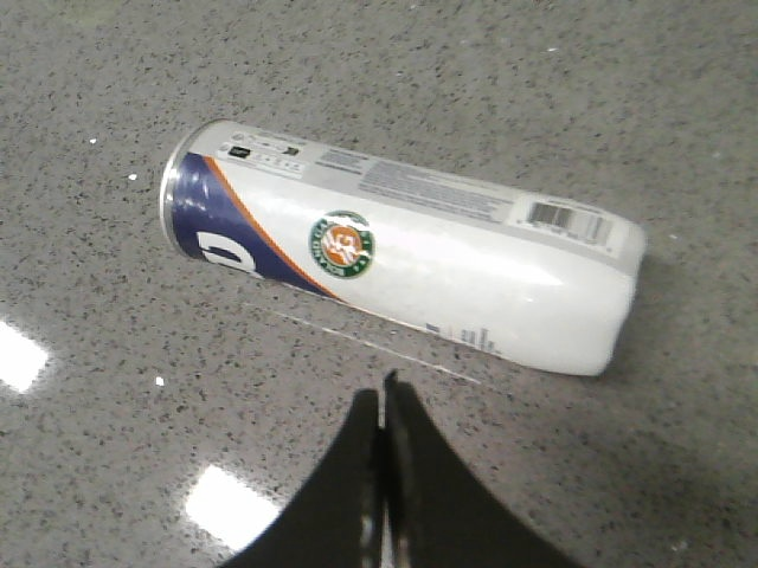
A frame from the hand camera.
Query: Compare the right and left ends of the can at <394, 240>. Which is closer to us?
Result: The right end
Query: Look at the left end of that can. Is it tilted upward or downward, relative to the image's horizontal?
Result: Upward
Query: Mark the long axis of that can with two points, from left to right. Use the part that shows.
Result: <166, 163> and <626, 318>
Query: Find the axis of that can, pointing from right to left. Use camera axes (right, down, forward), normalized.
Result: (-0.91, -0.33, 0.27)
